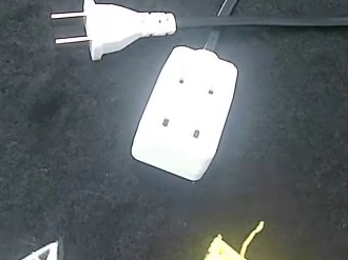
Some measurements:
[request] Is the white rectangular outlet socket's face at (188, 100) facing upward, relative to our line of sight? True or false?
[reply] True
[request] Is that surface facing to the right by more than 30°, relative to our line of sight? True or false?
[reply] False
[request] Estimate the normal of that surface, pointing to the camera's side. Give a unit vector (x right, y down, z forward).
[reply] (0.21, -0.50, -0.84)
